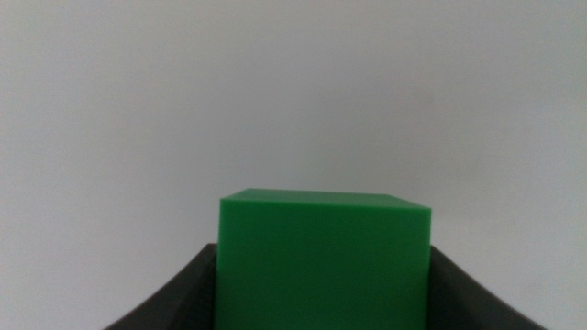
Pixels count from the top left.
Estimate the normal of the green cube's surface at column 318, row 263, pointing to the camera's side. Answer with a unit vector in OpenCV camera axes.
(0.00, -0.06, -1.00)
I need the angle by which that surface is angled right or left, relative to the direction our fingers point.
0°
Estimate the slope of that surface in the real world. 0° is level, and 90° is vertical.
3°
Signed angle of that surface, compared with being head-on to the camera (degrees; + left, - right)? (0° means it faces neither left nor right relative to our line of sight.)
-4
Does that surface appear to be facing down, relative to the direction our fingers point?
no
